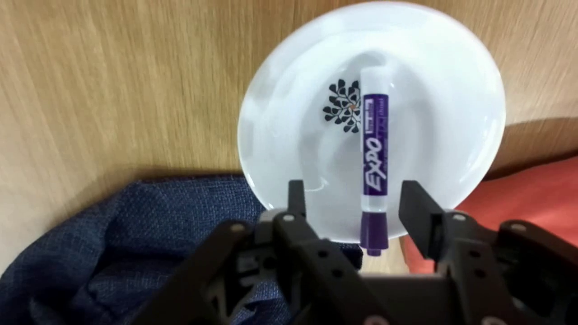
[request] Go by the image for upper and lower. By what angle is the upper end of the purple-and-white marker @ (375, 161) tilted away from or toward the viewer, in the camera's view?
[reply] Toward by 6 degrees.
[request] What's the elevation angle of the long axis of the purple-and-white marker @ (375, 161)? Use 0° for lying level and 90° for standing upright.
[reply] 25 degrees.
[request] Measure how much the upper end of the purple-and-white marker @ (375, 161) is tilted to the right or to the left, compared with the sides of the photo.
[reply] 0 degrees.
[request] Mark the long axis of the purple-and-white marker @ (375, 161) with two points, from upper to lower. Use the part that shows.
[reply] (375, 66) and (375, 256)
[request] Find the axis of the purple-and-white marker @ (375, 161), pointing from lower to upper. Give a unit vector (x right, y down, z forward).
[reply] [-0.03, -0.99, -0.10]
